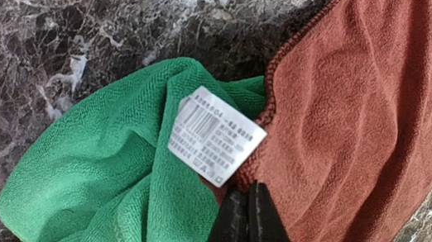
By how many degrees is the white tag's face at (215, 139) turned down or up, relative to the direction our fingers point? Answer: Up by 39 deg.
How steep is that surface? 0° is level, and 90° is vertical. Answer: 42 deg.
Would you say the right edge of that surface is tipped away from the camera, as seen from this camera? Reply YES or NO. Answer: NO
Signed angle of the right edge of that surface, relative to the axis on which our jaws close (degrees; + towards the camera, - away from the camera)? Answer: 17
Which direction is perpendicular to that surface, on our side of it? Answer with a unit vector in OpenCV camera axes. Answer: [-0.40, 0.00, -0.92]
